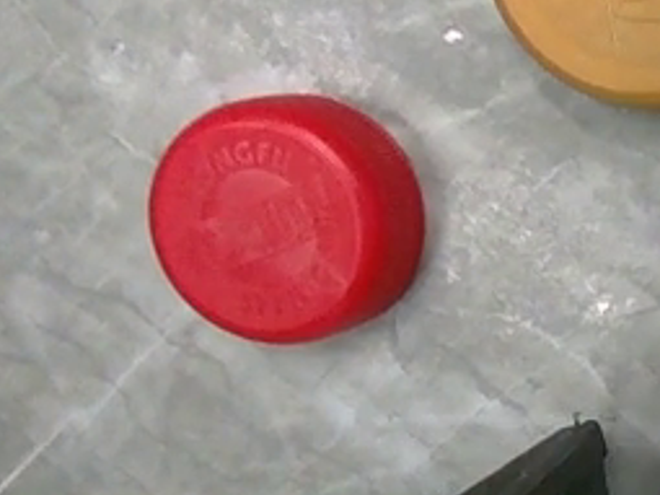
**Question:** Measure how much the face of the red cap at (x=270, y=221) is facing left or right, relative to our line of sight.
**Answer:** 26° left

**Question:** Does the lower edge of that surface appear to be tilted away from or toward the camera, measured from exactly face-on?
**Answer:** away from the camera

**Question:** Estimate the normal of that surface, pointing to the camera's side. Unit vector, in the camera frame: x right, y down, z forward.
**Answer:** x=-0.40, y=0.16, z=-0.90

